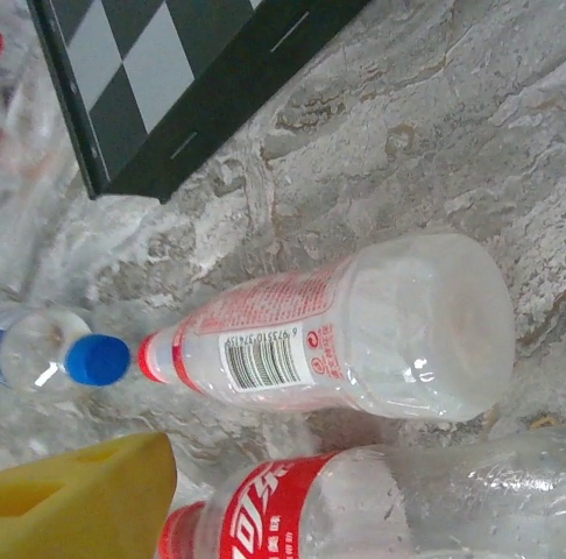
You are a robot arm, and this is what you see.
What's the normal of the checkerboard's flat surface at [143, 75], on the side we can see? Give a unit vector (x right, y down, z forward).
x=-0.70, y=0.08, z=-0.71
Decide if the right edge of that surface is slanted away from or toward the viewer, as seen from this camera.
Toward.
